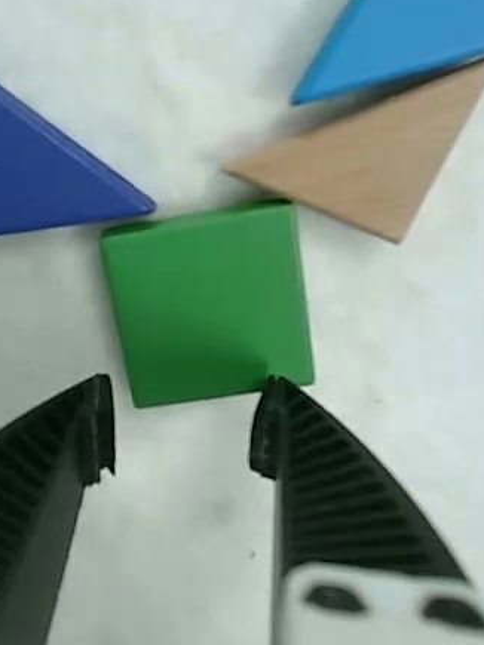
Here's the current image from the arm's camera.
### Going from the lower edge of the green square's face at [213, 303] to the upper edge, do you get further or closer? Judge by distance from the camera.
Closer

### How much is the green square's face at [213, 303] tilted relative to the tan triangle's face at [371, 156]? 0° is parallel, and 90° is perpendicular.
1°

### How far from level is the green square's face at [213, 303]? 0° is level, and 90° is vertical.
1°

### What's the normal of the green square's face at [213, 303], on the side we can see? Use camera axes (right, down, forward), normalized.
(0.06, 0.36, -0.93)

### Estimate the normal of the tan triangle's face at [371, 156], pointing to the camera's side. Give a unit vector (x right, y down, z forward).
(0.03, 0.37, -0.93)

